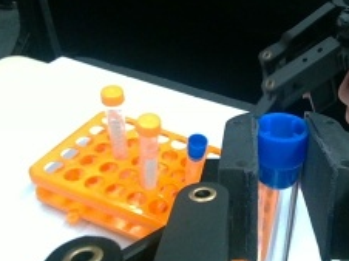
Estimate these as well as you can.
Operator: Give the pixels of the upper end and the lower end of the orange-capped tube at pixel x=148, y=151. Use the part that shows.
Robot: x=149, y=113 and x=148, y=189
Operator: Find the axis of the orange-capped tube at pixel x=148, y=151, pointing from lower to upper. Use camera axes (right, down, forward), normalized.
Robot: [0.05, -0.74, -0.67]
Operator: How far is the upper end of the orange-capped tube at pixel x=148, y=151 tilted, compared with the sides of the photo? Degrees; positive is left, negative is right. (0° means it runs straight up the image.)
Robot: -1
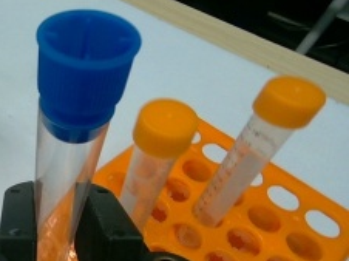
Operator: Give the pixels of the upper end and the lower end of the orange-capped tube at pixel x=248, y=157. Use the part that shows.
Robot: x=305, y=80 and x=200, y=222
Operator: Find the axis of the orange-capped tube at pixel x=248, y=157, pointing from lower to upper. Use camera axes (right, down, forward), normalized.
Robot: [0.26, -0.71, -0.65]
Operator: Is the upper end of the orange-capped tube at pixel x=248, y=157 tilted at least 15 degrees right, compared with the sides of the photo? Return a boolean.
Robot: true
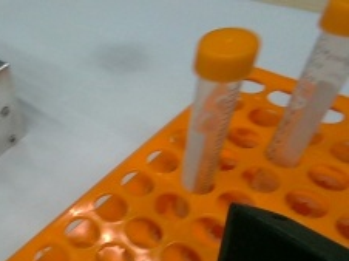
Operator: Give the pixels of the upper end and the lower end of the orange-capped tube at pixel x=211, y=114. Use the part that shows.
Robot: x=231, y=28 and x=194, y=191
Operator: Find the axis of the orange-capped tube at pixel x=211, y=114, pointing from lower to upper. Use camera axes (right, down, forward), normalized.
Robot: [0.05, -0.70, -0.71]
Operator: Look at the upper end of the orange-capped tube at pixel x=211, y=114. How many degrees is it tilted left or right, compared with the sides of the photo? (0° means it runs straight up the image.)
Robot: 13 degrees right
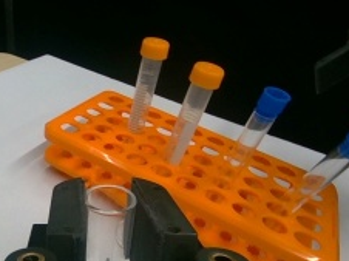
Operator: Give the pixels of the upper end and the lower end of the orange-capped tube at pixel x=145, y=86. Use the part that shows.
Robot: x=157, y=37 and x=134, y=132
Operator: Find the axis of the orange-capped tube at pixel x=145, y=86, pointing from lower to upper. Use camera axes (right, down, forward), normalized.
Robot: [0.26, -0.83, -0.50]
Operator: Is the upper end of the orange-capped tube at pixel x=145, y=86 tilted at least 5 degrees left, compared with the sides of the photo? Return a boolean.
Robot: false
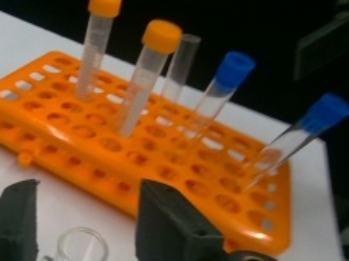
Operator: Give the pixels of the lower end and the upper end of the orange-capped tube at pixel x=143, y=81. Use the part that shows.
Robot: x=120, y=134 and x=169, y=22
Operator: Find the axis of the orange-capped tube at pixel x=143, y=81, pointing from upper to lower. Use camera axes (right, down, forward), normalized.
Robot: [-0.41, 0.74, 0.53]
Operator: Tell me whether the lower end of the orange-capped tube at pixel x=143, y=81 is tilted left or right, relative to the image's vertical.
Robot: left
